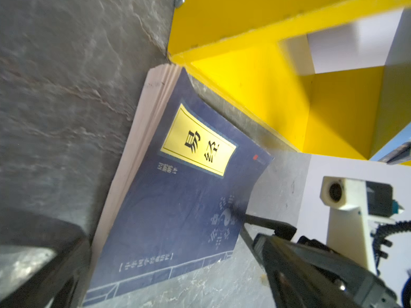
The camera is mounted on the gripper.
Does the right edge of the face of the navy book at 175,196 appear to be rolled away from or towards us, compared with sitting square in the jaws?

away

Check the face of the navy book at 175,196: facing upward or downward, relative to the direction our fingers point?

up

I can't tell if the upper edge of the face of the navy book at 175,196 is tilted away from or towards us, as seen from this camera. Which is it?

towards

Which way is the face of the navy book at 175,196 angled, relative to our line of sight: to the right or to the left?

right

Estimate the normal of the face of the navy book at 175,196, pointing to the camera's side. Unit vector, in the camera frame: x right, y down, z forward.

(0.79, 0.25, -0.56)

